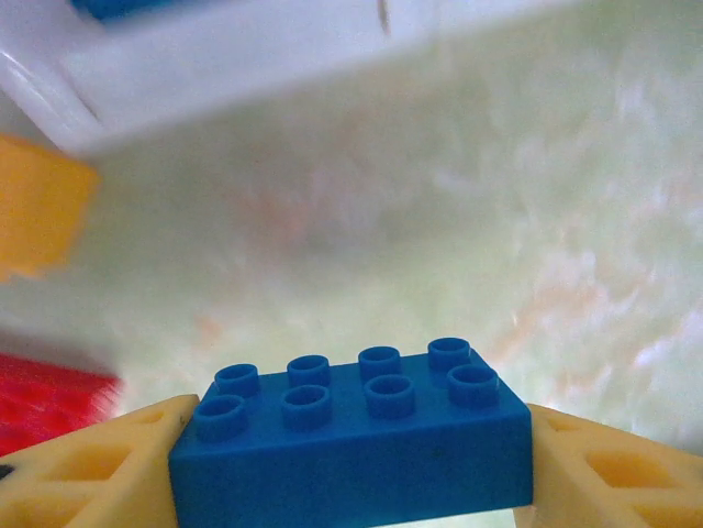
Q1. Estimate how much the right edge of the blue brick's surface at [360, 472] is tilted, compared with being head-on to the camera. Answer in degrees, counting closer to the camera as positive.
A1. -6

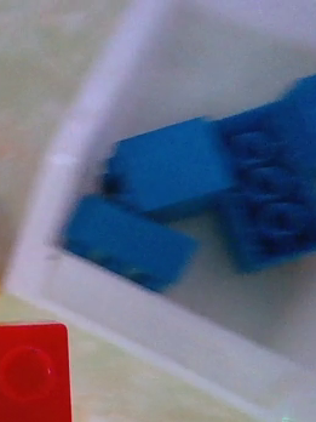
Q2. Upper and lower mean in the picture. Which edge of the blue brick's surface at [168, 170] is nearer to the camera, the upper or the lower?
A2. The lower edge.

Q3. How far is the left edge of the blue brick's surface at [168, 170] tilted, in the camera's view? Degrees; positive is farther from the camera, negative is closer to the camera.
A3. -13

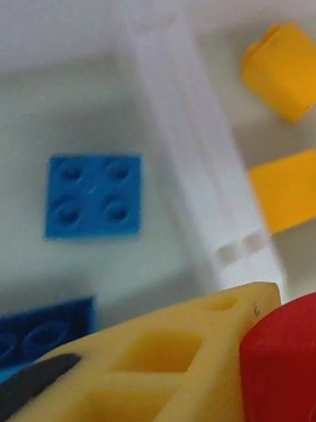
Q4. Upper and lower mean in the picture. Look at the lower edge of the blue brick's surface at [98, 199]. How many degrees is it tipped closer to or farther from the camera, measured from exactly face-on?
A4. Closer to the camera by 8°.

